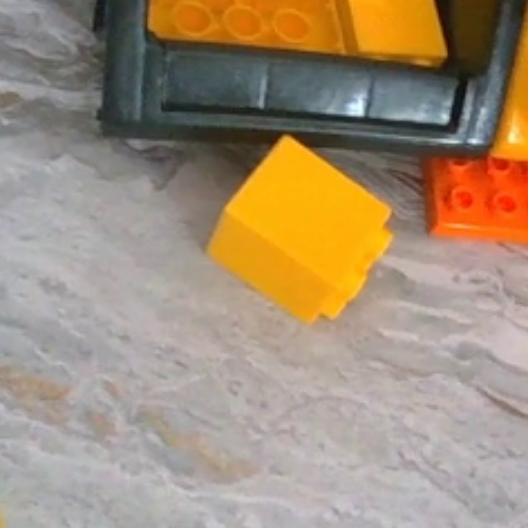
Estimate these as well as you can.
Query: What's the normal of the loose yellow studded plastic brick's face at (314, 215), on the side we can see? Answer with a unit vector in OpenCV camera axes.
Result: [0.22, -0.37, -0.90]
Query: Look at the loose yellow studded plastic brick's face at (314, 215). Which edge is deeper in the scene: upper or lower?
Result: upper
